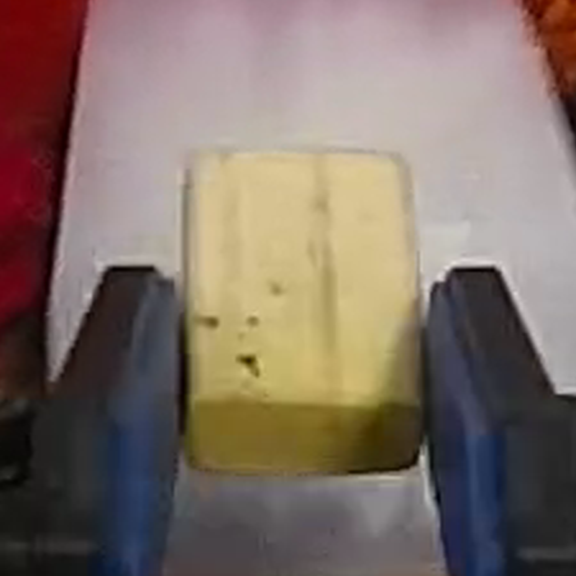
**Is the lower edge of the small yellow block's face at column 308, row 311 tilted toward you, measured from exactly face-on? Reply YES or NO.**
YES

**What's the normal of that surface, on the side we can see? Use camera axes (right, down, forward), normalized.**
[-0.02, -0.74, -0.67]

